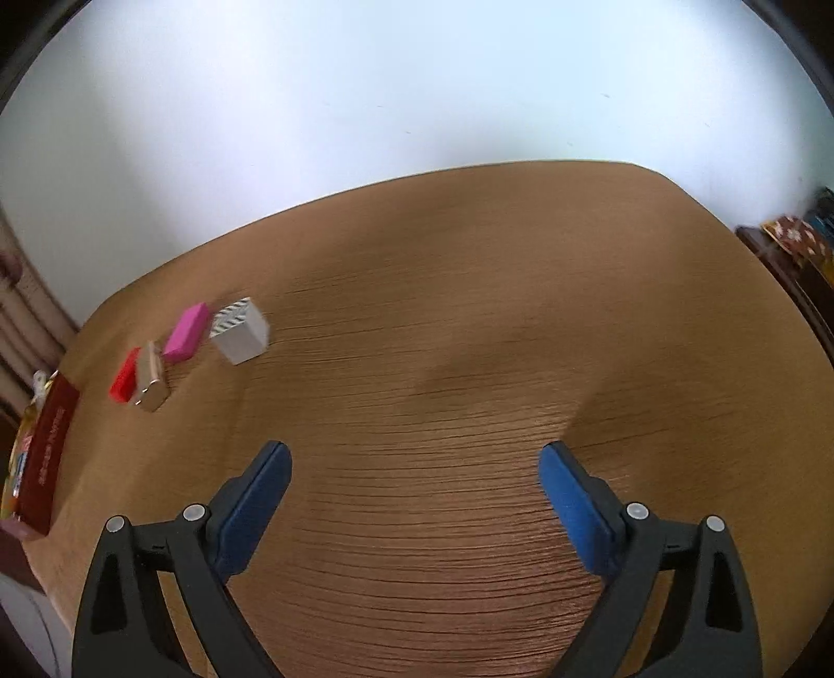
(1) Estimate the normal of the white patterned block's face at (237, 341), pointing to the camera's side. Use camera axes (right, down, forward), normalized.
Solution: [0.27, 0.63, -0.73]
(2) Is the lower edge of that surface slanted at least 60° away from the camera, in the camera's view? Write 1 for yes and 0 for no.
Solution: 0
